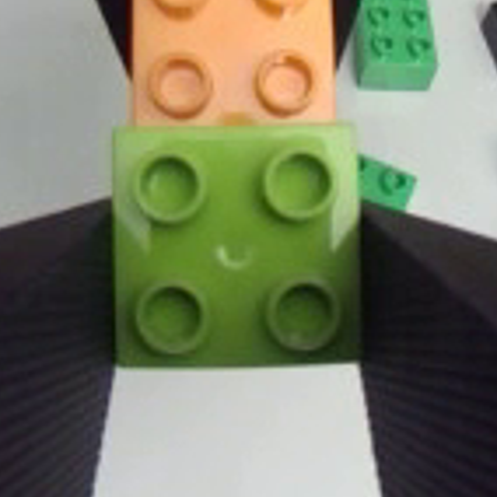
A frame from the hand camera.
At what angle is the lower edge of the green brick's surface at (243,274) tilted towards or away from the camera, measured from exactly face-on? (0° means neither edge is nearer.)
away by 8°
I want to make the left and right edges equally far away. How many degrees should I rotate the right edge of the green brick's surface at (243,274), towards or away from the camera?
0°
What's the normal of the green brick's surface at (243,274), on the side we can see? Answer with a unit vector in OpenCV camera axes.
(0.00, 0.10, -0.99)
